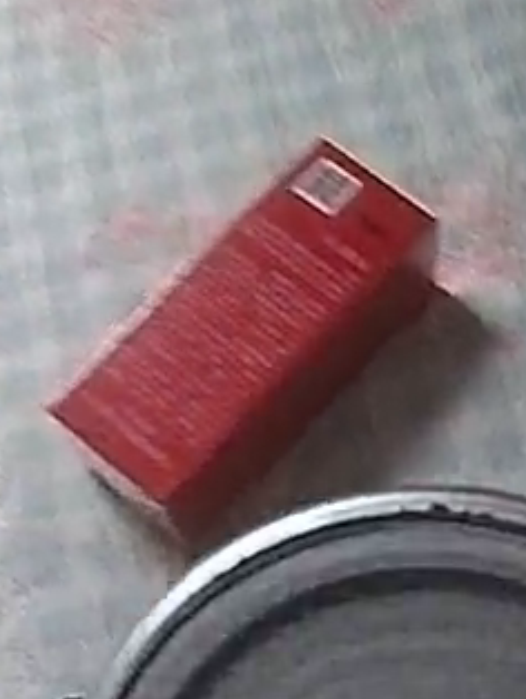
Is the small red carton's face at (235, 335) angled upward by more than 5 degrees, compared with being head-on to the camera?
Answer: yes
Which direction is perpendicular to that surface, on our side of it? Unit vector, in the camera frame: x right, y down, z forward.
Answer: x=-0.10, y=-0.41, z=-0.91
